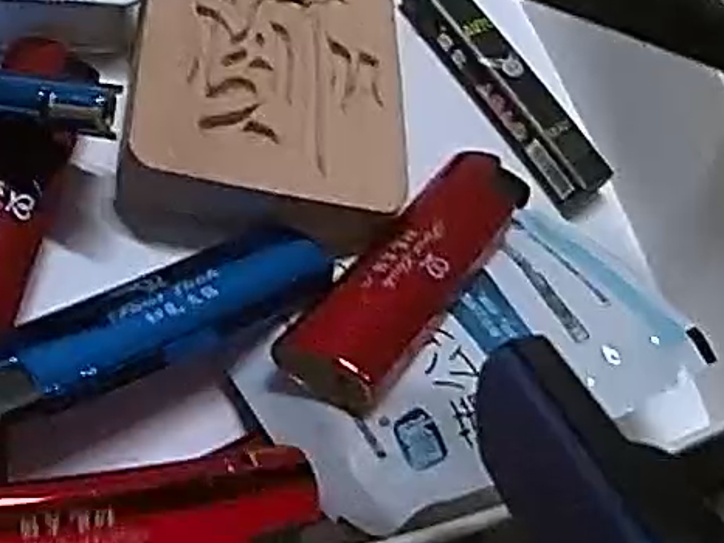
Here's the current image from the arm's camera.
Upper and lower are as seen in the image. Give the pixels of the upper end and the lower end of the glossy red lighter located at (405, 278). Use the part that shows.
(497, 161) and (309, 392)
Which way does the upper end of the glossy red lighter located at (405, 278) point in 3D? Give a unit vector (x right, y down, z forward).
x=0.50, y=-0.56, z=0.67
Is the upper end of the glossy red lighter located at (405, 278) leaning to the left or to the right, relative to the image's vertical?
To the right.
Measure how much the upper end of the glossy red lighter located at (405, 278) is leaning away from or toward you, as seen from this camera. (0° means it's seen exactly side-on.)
Away from me by 44 deg.
